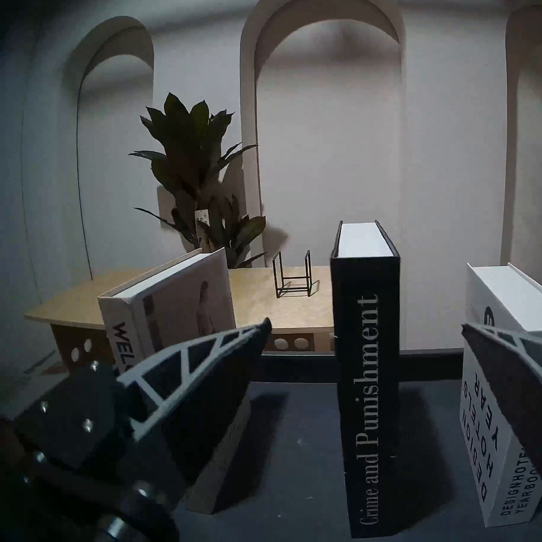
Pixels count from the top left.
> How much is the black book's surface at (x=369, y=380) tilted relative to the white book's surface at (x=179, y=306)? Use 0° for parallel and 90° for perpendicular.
88 degrees
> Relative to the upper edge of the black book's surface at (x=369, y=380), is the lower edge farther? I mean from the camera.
yes
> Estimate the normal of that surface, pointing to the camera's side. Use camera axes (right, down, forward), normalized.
[-0.24, 0.30, -0.93]
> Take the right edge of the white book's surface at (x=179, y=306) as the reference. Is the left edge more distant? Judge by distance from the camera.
no
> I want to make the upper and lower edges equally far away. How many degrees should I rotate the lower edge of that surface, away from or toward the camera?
turn it 3 degrees toward the camera
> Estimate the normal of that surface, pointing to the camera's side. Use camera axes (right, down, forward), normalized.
[0.96, -0.01, -0.29]
